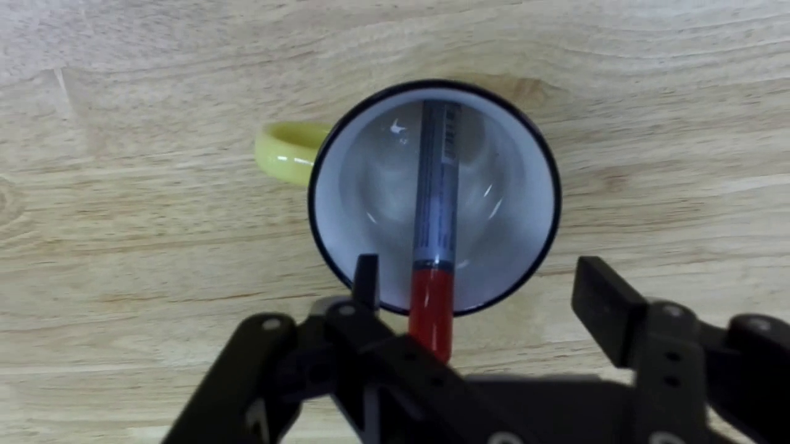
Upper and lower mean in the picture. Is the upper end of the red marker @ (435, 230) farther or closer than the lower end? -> Farther.
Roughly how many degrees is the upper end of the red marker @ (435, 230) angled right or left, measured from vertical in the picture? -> 2 degrees right.
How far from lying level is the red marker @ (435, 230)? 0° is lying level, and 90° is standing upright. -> 44 degrees.
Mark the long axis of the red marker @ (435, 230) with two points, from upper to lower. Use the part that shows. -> (440, 100) and (429, 361)
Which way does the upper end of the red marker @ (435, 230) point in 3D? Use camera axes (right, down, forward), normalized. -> [0.07, -0.93, 0.36]
